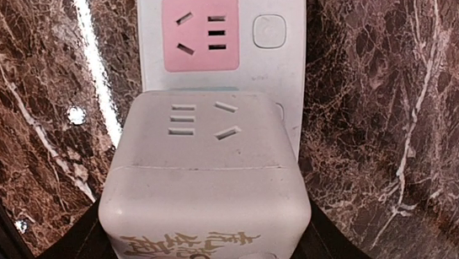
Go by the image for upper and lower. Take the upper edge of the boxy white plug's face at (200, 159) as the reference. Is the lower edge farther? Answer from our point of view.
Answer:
no
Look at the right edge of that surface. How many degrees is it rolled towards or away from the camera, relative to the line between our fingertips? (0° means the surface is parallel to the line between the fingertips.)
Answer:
2° away
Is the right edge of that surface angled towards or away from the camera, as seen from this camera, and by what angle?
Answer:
1° away
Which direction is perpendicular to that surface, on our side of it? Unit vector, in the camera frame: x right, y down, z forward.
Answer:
x=0.07, y=-0.77, z=-0.63
